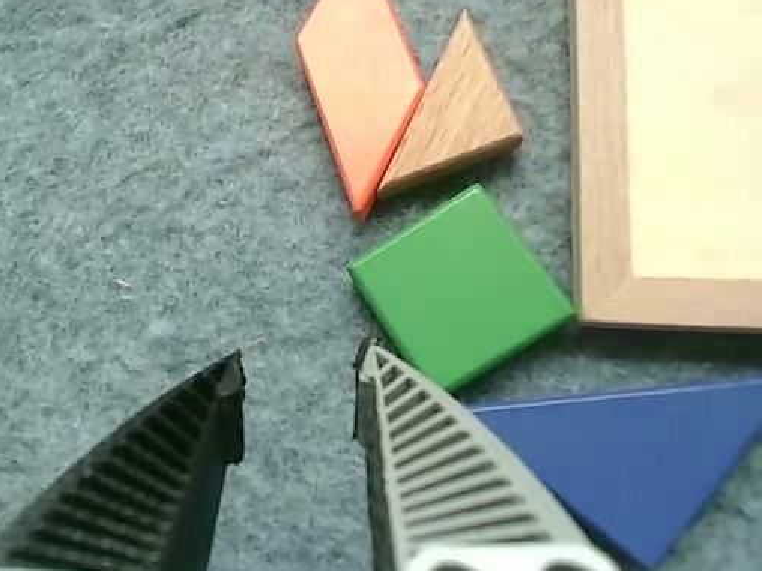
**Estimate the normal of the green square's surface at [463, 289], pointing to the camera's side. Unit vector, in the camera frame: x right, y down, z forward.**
x=-0.06, y=-0.20, z=-0.98

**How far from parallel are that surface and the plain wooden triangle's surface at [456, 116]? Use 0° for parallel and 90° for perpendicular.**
1°

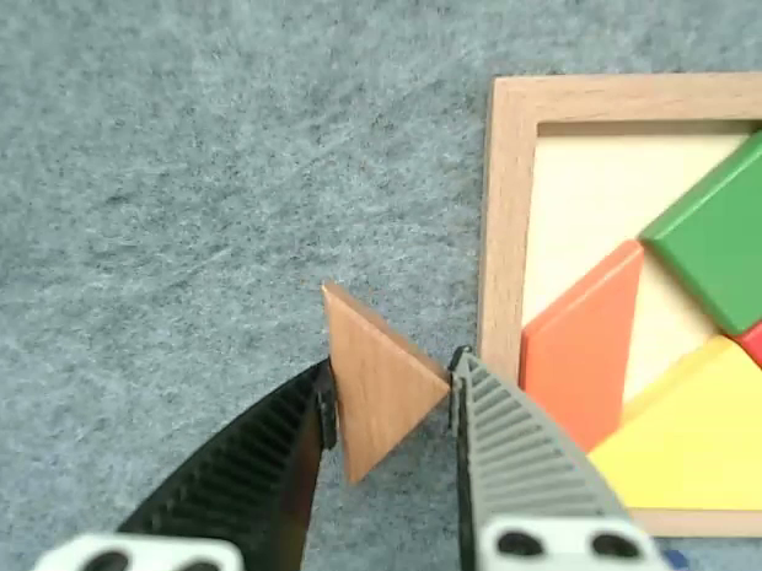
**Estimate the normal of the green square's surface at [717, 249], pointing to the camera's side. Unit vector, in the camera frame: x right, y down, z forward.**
x=-0.02, y=0.25, z=-0.97

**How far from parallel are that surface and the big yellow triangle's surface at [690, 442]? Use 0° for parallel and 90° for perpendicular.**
3°

